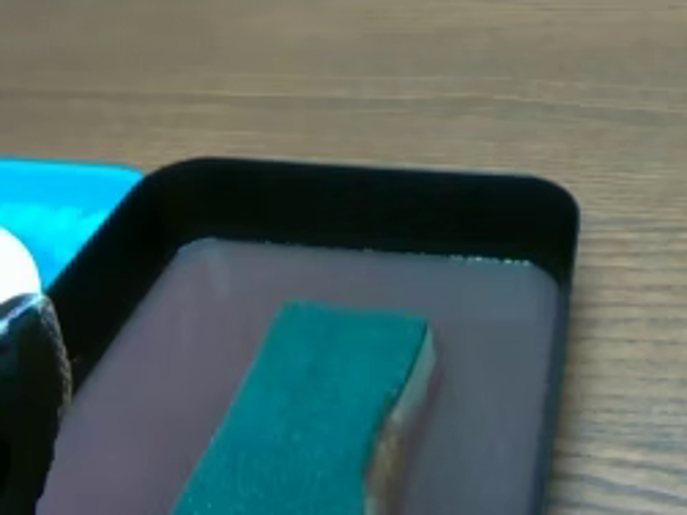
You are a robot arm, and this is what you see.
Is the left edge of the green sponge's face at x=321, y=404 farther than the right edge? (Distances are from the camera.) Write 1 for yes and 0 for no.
1
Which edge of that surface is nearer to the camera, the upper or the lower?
Lower.
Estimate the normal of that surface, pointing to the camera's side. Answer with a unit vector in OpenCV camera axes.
[-0.11, -0.78, -0.61]
